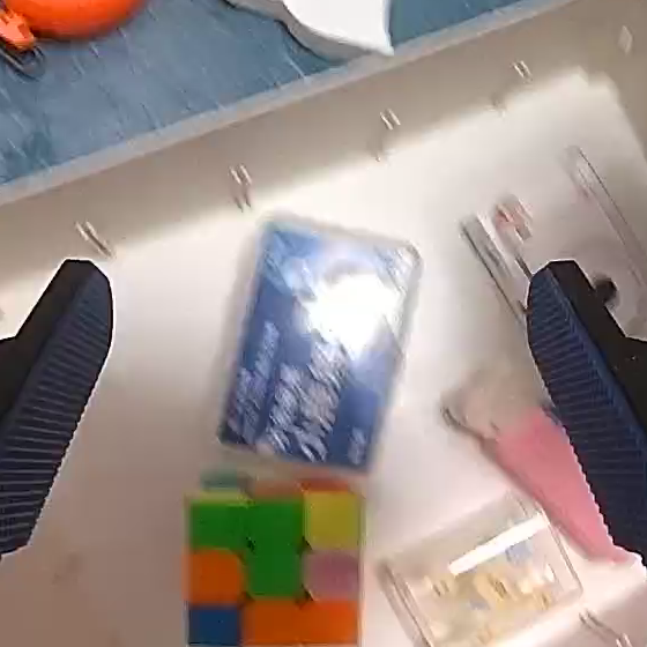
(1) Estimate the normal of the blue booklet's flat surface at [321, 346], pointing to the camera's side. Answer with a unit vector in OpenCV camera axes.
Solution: [0.09, -0.06, -0.99]
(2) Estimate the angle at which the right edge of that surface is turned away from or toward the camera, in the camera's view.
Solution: 5° away.
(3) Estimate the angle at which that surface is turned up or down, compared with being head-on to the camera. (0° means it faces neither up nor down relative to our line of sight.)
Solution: 1° up.
